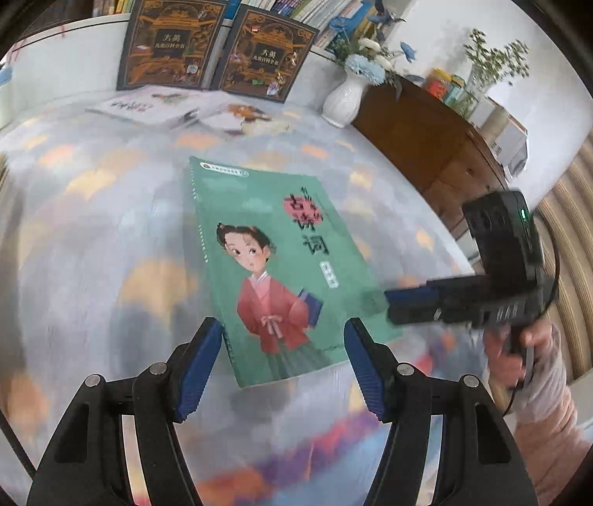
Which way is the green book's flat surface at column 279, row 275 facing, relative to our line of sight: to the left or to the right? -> To the right.
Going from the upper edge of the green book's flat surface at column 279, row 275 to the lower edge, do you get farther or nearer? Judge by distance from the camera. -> Nearer.
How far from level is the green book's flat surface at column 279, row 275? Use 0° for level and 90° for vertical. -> 3°.
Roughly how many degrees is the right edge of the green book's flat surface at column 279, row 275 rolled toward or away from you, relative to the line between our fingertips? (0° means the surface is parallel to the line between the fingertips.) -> 23° away from me.
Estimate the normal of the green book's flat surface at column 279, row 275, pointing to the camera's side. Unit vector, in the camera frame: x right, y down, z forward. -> (0.45, -0.59, -0.67)
